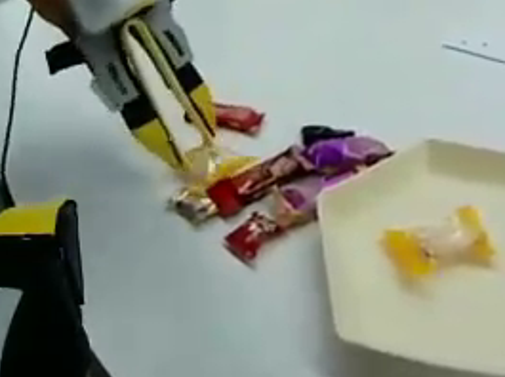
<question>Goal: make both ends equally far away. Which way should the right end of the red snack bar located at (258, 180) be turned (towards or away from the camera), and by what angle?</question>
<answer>turn it 22 deg towards the camera</answer>
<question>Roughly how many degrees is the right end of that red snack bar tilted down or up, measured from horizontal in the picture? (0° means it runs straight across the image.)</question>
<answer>29 deg up</answer>
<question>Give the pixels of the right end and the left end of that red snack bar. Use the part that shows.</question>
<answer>(304, 154) and (213, 204)</answer>
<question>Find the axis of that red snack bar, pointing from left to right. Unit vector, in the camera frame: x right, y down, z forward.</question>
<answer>[0.81, -0.47, 0.34]</answer>
